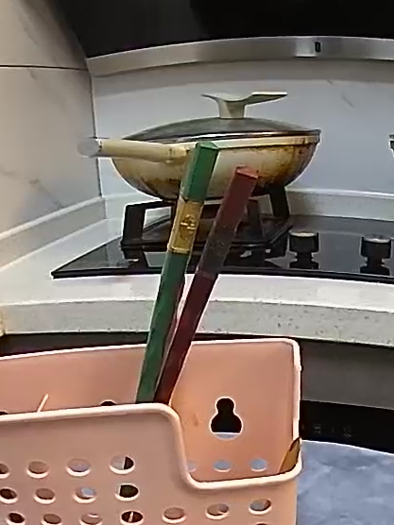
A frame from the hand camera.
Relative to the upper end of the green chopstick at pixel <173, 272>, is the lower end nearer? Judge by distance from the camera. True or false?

false

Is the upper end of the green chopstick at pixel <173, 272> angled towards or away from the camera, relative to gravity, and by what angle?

5 degrees towards the camera

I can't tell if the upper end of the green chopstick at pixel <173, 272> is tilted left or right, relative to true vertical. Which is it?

right

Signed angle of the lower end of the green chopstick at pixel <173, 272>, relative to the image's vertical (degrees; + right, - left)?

-13

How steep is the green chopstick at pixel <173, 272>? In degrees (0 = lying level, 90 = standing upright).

73 degrees

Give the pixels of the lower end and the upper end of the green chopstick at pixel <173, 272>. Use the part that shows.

<145, 404> and <207, 143>

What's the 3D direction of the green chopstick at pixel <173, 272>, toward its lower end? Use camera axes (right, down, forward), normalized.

x=-0.22, y=0.93, z=0.30

